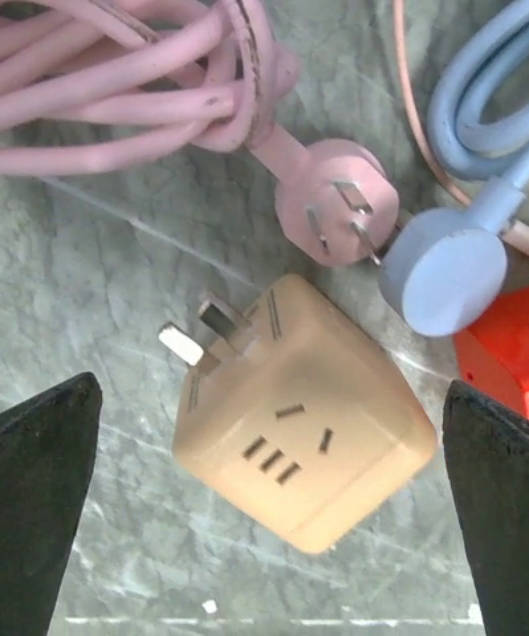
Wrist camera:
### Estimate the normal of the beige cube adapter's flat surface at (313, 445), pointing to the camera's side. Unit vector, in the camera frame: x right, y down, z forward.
(0.04, 0.36, -0.93)

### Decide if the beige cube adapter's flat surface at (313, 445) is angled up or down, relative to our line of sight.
down

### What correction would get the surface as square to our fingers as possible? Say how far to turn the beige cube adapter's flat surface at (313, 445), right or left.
turn it left by 6°

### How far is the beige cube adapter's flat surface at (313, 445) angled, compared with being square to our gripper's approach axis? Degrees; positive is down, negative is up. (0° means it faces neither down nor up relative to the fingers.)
-30

